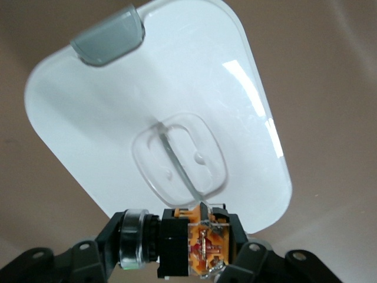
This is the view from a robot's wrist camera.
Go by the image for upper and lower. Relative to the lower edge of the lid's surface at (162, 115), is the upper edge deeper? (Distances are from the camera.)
No.
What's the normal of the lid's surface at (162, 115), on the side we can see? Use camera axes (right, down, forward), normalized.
(0.14, 0.44, -0.89)
